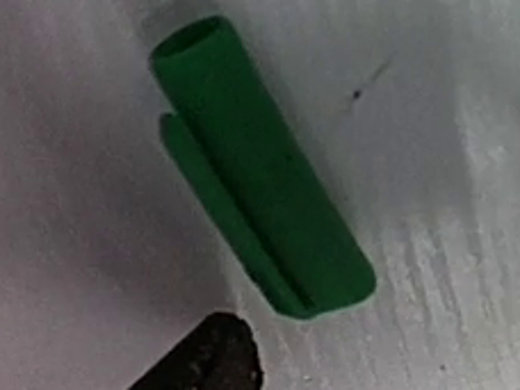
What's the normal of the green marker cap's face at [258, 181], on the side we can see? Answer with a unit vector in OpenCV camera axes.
(0.14, 0.44, -0.89)
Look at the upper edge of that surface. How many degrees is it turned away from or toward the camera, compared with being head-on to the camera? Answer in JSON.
{"direction": "toward", "degrees": 25}
